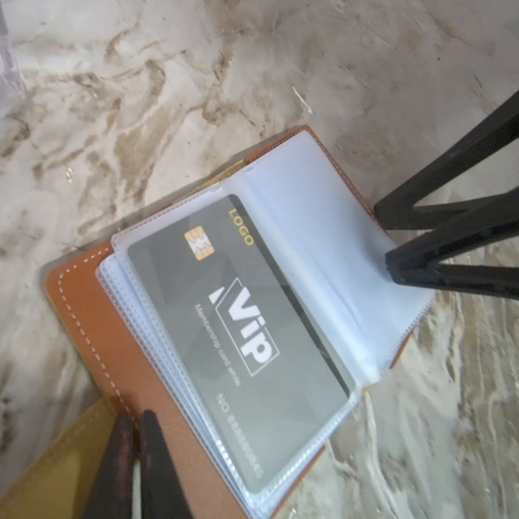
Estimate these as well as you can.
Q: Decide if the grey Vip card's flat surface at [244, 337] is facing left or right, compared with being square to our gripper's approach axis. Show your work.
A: Normal (right, down, forward): [0.57, -0.27, -0.77]
Fingers: [-0.34, -0.46, 0.82]
Result: Right.
